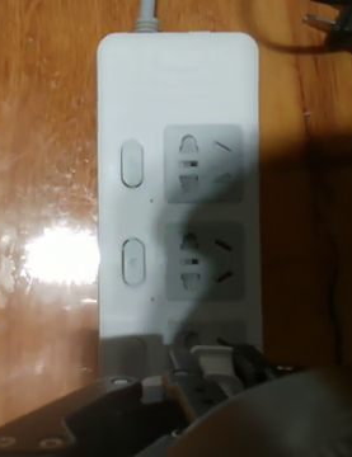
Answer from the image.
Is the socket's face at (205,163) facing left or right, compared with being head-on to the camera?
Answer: Right
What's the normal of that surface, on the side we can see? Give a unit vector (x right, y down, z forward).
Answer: x=0.12, y=-0.02, z=-0.99
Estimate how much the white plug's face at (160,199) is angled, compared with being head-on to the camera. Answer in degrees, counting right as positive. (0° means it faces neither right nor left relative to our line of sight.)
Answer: 5
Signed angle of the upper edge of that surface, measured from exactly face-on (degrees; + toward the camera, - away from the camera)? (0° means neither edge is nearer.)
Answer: -4
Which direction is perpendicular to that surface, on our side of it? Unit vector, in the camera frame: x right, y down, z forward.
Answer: x=0.11, y=-0.03, z=-0.99
